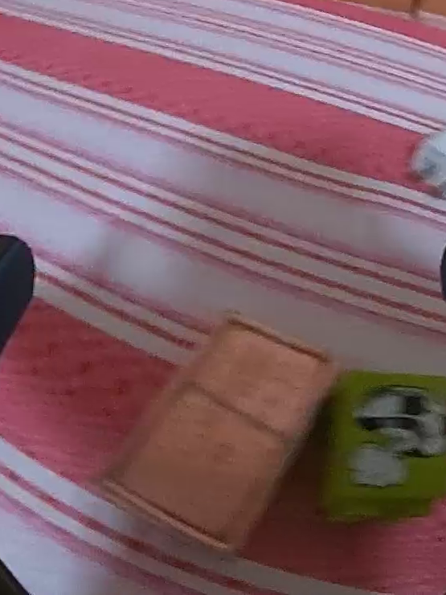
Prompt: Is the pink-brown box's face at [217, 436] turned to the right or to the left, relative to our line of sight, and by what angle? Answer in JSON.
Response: {"direction": "right", "degrees": 3}

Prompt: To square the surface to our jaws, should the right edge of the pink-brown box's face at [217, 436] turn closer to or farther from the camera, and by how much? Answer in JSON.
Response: {"turn": "closer", "degrees": 4}

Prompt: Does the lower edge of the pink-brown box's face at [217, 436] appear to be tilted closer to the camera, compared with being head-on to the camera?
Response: Yes

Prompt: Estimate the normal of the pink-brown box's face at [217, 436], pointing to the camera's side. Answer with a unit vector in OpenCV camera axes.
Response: [0.06, -0.54, -0.84]

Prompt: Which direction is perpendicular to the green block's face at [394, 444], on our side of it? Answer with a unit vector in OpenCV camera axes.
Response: [0.08, -0.53, -0.85]

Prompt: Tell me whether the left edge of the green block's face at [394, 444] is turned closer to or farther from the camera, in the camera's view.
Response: Closer

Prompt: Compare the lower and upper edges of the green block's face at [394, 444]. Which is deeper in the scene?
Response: Upper

